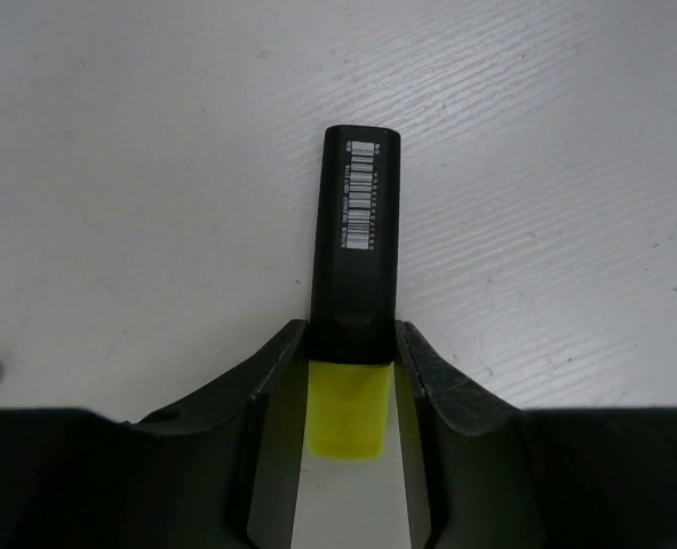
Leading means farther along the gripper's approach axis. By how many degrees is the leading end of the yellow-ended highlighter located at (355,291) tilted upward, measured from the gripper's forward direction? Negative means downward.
43

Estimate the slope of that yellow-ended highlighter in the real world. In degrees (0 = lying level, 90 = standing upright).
1°

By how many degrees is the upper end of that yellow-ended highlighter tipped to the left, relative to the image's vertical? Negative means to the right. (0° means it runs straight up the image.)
-4

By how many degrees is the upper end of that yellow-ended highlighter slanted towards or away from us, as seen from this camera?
7° towards us

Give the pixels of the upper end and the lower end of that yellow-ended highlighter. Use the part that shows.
(366,126) and (343,459)

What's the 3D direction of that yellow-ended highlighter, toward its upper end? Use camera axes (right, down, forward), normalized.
[0.06, -1.00, -0.07]

